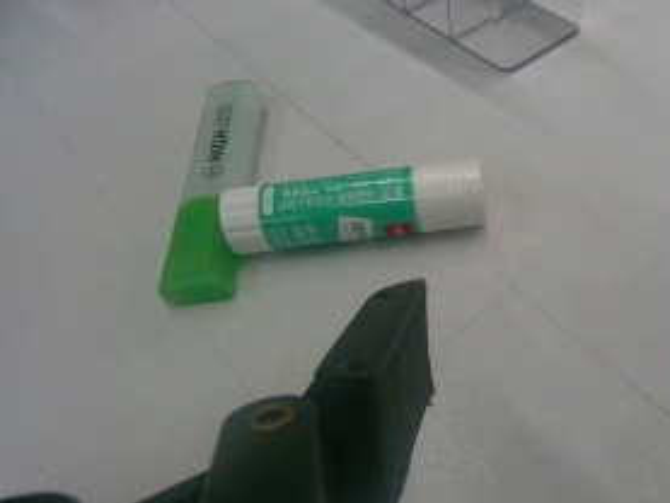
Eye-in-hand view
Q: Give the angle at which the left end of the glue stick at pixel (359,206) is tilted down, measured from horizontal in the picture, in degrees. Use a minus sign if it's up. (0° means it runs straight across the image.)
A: 8
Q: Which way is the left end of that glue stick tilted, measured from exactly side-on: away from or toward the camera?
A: away from the camera
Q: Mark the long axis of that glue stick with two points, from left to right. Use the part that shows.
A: (221,226) and (482,188)
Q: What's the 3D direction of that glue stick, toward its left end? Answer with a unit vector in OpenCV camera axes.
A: (-0.96, 0.16, 0.25)
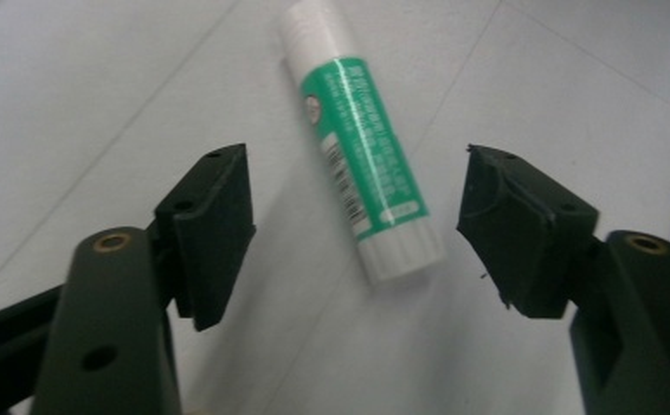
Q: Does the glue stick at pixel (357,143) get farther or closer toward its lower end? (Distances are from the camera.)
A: closer
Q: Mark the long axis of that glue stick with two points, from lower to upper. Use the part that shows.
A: (412,272) and (297,2)
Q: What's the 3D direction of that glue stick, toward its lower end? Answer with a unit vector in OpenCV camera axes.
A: (0.36, 0.91, -0.18)
